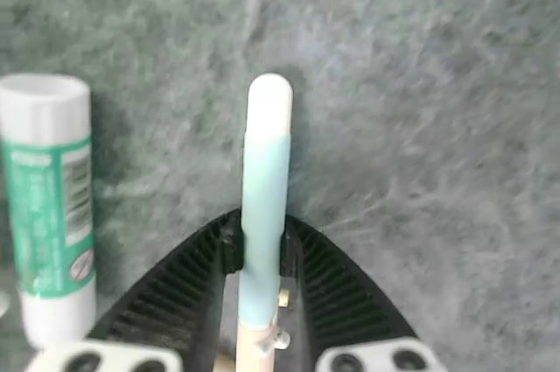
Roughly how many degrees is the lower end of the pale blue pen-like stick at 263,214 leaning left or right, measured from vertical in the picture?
3° left.
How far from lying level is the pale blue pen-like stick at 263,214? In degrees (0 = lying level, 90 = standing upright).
2°.
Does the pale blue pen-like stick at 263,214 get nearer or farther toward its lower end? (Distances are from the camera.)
Farther.
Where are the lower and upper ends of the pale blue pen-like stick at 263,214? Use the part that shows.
254,371 and 272,73
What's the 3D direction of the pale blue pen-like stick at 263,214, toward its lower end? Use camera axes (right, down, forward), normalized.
x=-0.07, y=0.92, z=0.39
